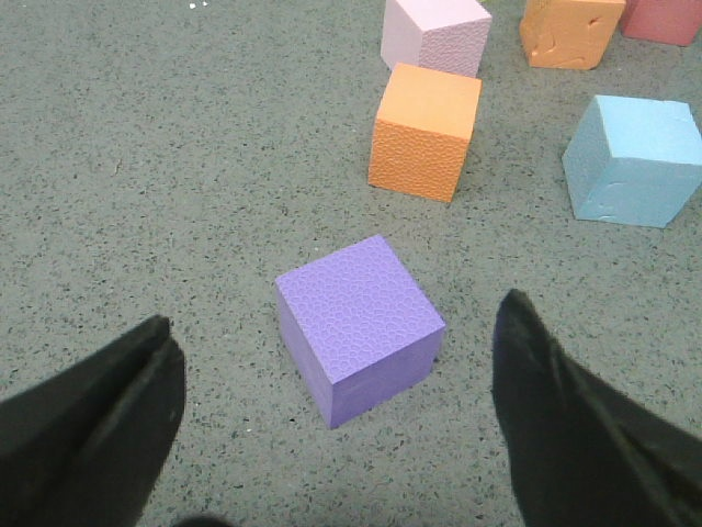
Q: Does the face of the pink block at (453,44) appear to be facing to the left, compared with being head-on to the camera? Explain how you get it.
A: Normal (right, down, forward): (0.38, 0.76, -0.52)
Result: No.
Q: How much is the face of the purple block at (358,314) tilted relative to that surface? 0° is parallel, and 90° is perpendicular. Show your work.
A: Normal (right, down, forward): (0.05, -0.57, -0.82)
Other normal: (0.38, 0.76, -0.52)
Result: 89 deg.
